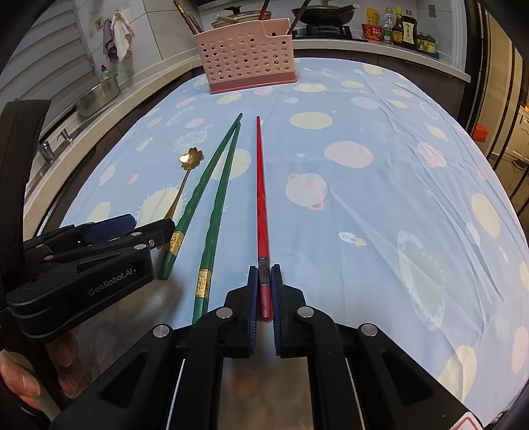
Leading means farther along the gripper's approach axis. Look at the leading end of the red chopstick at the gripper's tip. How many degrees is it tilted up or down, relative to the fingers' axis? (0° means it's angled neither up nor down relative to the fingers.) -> 39° up
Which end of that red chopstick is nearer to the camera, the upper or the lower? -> lower
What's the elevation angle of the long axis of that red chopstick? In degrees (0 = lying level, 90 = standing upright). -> 1°
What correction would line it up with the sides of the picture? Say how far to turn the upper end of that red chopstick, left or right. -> turn it 2° right
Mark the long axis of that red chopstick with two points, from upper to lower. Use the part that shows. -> (258, 116) and (266, 320)
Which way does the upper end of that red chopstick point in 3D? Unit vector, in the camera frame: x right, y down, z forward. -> x=-0.04, y=-0.78, z=0.62
